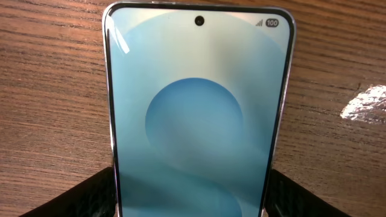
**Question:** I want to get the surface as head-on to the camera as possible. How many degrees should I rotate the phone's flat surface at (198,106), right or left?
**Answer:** Turn it left by 2°.

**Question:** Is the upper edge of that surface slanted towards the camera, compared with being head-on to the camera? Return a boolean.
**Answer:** True

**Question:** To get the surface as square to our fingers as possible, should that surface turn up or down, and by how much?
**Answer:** Turn it down by 11°.

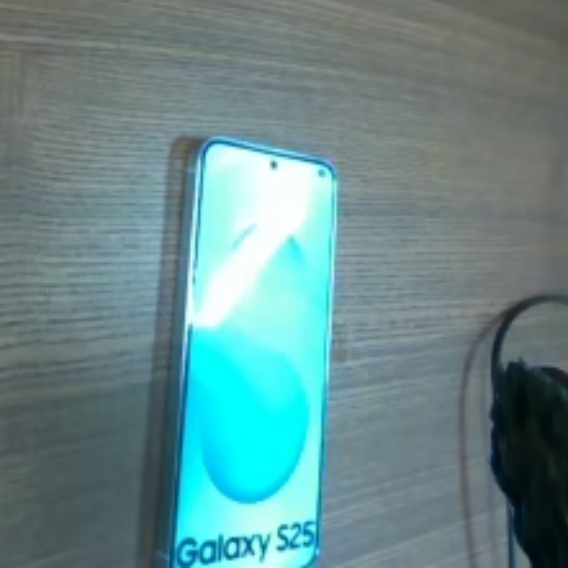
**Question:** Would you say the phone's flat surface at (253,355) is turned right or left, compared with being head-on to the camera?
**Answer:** Right.

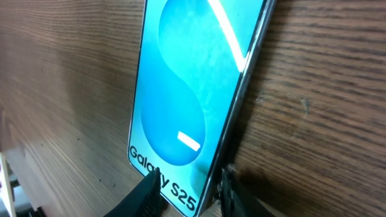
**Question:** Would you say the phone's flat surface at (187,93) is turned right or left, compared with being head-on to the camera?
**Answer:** Left.

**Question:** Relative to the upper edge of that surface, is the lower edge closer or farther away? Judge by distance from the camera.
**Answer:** Farther away.

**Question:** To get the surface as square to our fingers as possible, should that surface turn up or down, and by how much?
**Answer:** Turn it down by 12°.

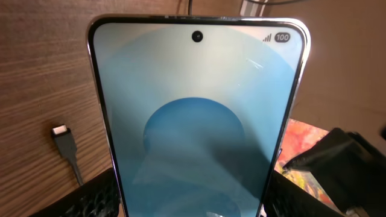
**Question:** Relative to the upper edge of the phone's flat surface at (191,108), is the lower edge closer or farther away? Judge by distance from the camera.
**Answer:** Farther away.

